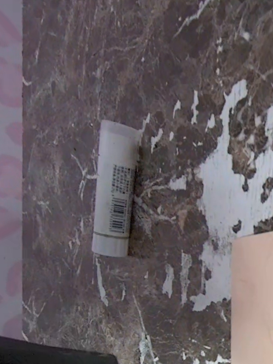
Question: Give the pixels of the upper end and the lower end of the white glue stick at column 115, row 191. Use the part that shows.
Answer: column 120, row 123 and column 110, row 256

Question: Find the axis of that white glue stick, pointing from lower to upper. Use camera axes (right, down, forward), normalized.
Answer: (0.15, -0.99, -0.03)

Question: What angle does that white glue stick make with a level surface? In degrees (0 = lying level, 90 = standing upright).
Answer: 1°

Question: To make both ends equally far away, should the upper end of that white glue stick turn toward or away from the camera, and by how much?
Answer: turn it 4° away from the camera

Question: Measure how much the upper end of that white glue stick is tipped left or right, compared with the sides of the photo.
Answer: 4° right

